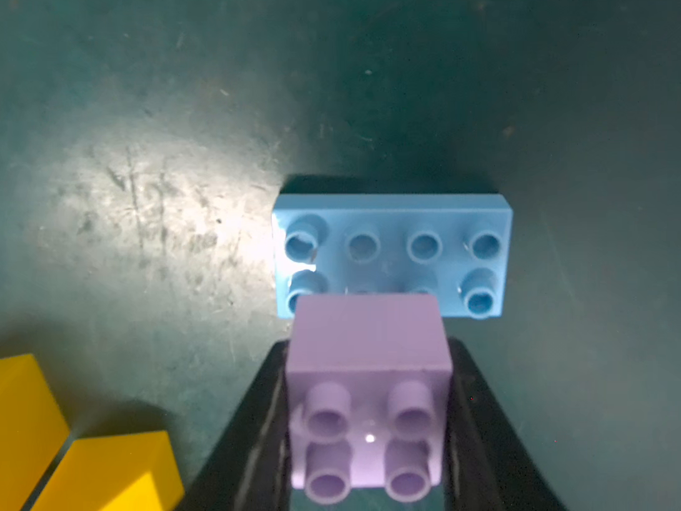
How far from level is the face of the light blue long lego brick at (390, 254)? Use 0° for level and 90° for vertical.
8°.

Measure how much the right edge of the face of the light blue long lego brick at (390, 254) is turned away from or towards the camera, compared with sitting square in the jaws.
Away by 2°.

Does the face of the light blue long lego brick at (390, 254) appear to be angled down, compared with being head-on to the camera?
Yes.

